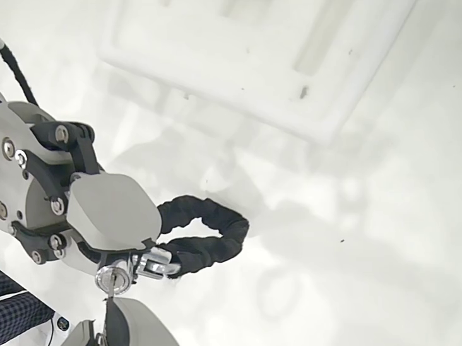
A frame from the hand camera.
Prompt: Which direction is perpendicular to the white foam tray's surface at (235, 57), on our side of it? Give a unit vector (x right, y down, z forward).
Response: (-0.19, -0.11, -0.98)

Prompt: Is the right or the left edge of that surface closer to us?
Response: right

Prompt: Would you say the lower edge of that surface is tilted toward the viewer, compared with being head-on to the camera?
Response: yes

